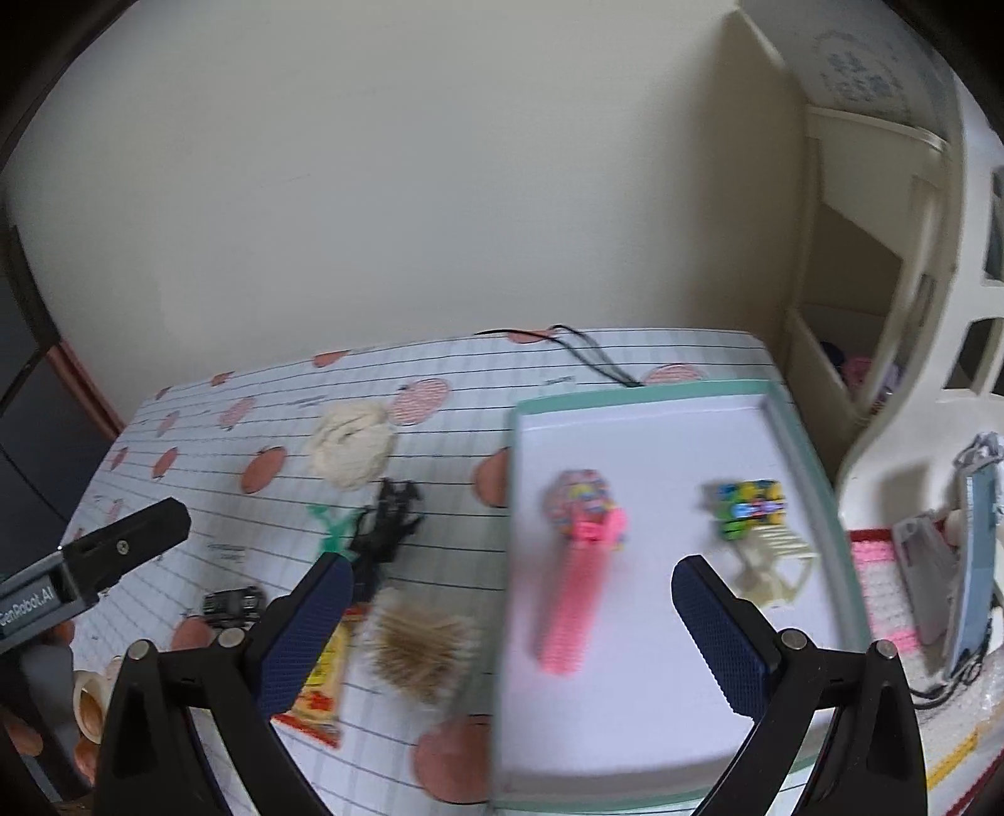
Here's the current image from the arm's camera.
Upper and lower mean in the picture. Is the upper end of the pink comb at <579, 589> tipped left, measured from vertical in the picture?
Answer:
no
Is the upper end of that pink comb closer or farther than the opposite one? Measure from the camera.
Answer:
farther
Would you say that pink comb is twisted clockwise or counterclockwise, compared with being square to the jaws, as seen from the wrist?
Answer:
clockwise
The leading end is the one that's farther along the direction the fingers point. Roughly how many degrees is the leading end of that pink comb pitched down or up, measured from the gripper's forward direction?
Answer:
46° up
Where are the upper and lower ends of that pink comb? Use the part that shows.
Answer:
<599, 503> and <555, 674>
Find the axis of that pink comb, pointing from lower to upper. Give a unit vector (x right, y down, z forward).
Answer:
x=0.30, y=-0.79, z=0.53
